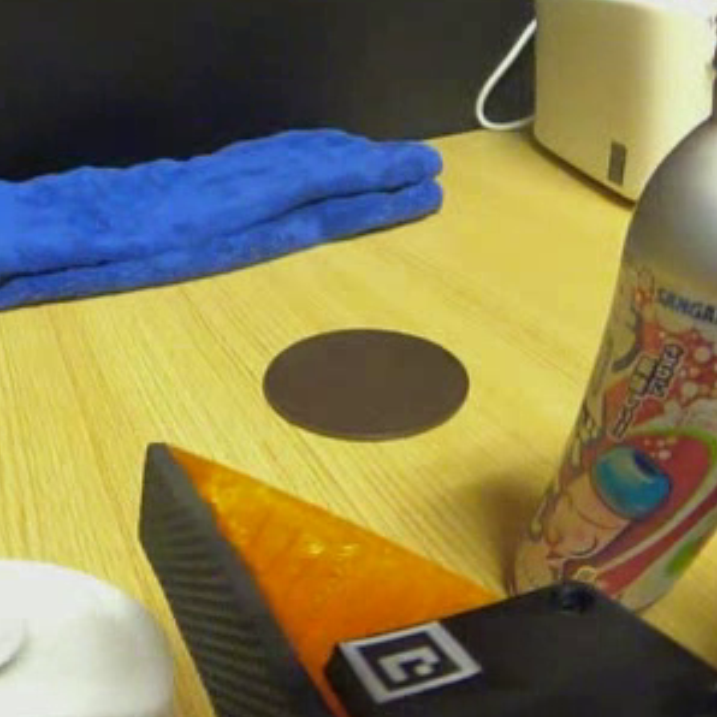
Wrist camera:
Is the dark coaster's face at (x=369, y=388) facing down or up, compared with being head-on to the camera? up
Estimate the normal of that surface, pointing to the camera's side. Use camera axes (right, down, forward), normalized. [0.06, -0.84, -0.54]
